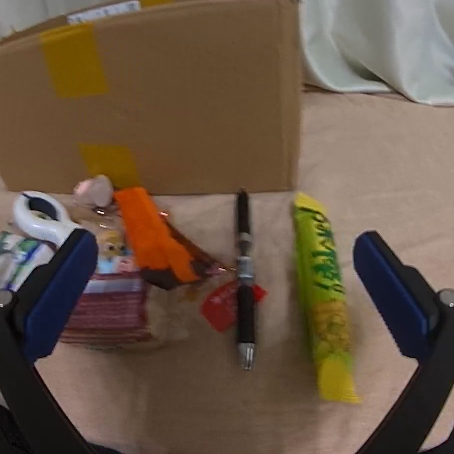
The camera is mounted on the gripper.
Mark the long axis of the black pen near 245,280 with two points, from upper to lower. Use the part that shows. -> 242,189 and 246,370
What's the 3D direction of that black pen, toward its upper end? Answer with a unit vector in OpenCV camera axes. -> x=0.02, y=-0.76, z=0.65
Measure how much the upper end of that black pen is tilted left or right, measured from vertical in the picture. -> 1° left.
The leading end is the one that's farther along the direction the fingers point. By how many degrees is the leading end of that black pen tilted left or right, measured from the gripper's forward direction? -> 1° right.
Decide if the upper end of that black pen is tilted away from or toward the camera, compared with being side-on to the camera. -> Away.
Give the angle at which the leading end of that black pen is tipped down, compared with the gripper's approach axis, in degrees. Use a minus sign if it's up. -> -19
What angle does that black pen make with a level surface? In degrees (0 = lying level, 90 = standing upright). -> 1°.
